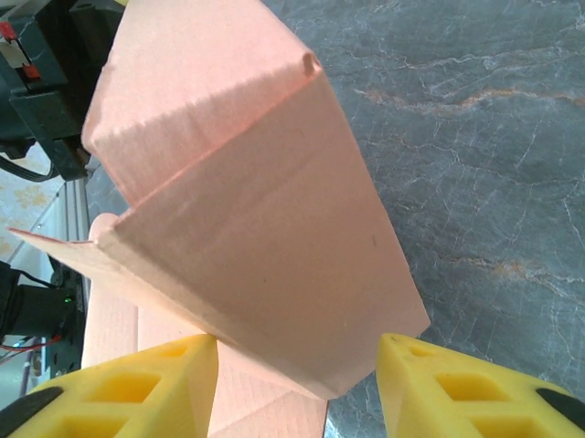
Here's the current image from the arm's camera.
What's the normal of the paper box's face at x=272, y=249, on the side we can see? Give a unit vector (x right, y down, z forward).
[0.42, 0.51, -0.75]

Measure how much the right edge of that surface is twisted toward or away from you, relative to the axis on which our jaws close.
25 degrees away from me.

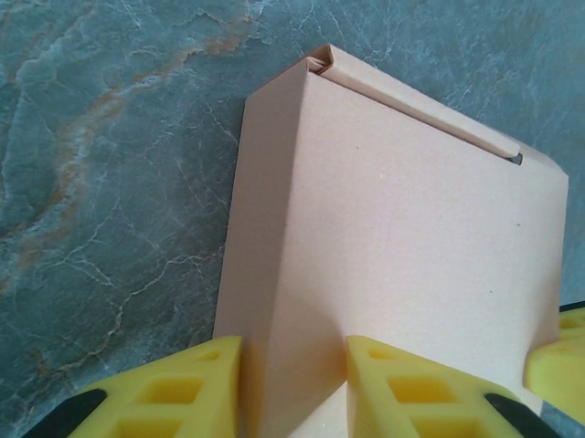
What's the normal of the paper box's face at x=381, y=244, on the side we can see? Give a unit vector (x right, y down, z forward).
[0.53, 0.02, -0.85]

